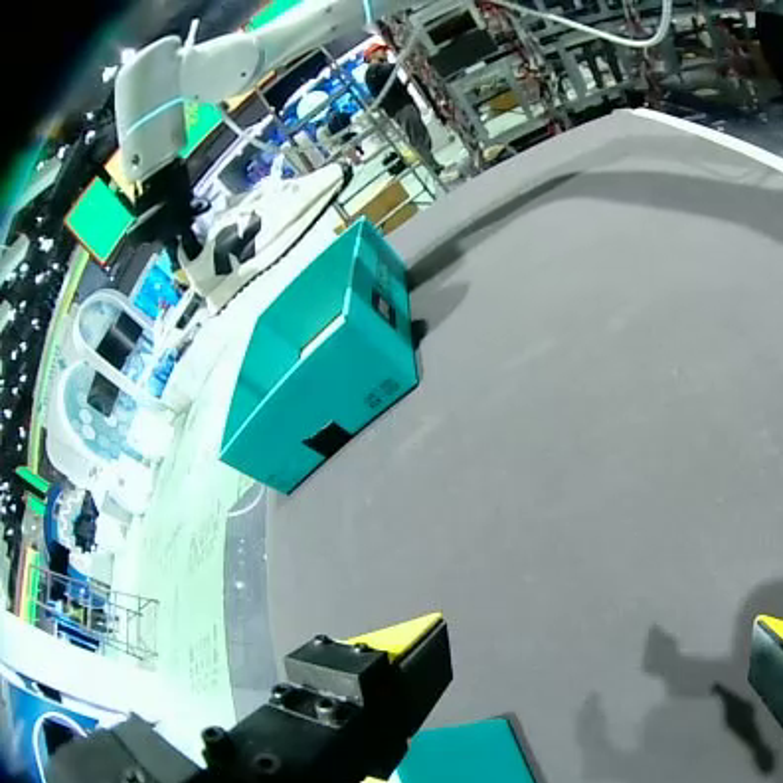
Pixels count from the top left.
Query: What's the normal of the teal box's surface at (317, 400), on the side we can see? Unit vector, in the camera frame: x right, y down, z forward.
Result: [0.10, 0.65, -0.76]
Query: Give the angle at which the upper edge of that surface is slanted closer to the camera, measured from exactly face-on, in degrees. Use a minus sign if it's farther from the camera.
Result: 41
